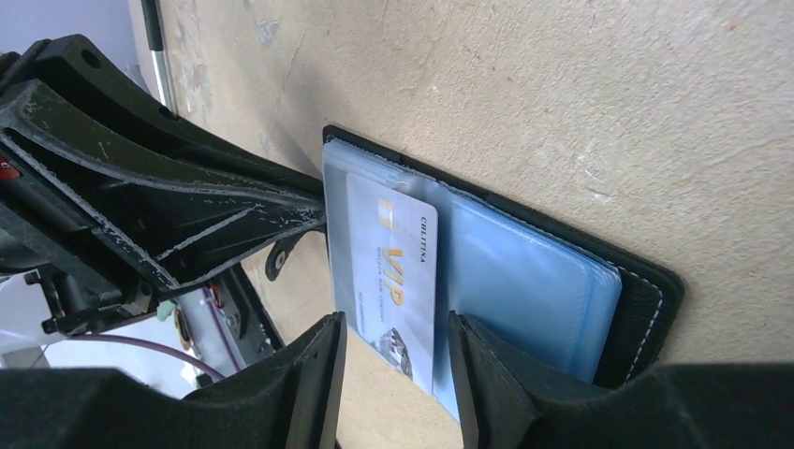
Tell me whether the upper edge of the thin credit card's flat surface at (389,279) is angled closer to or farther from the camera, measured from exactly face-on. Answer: Closer.
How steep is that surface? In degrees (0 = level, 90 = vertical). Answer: 1 degree.
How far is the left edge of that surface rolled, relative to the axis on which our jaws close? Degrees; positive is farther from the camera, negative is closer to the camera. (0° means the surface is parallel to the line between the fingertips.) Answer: 49
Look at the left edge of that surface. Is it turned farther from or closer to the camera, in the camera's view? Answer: Farther.
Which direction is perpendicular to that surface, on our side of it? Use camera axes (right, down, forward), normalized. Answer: x=-0.76, y=0.29, z=-0.58
